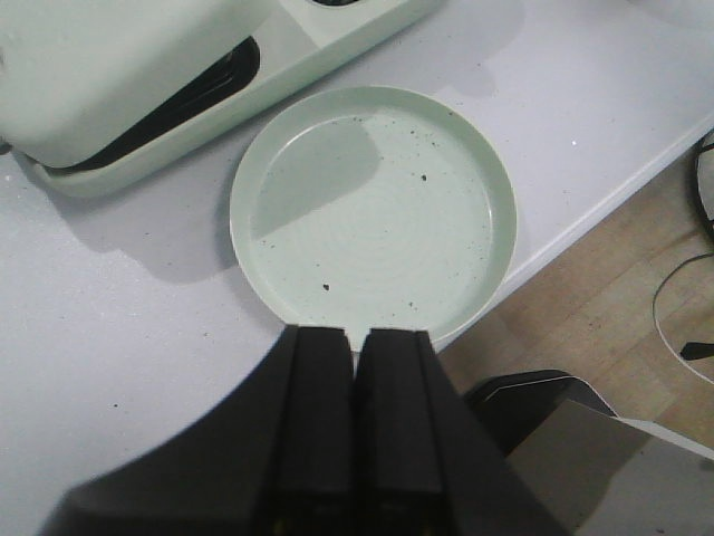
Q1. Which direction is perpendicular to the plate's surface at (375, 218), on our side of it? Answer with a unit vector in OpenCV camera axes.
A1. x=0.06, y=-0.28, z=-0.96

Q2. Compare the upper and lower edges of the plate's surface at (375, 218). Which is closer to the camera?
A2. the lower edge

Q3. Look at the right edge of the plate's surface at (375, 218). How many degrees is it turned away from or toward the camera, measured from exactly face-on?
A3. away from the camera by 6 deg

